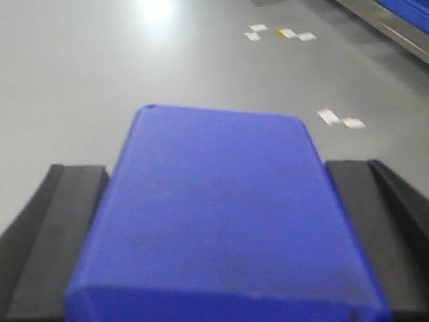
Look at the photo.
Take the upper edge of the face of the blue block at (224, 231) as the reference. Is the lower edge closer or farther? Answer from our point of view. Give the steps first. Normal (right, down, forward): [0.04, -0.85, -0.53]
Result: closer
